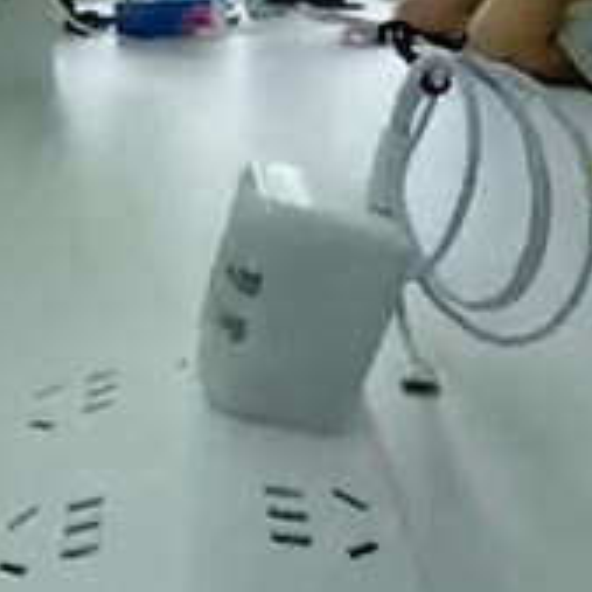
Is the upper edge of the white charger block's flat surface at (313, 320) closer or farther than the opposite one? Closer
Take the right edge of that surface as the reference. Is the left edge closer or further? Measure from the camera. Closer
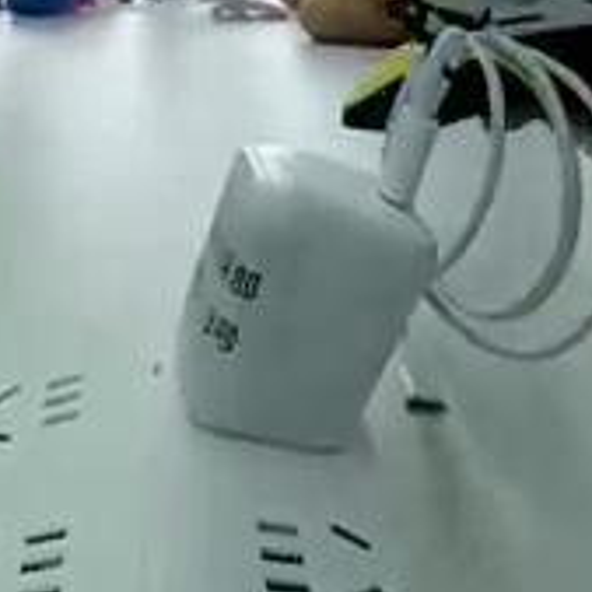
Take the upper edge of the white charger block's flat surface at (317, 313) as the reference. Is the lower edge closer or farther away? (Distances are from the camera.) Farther away
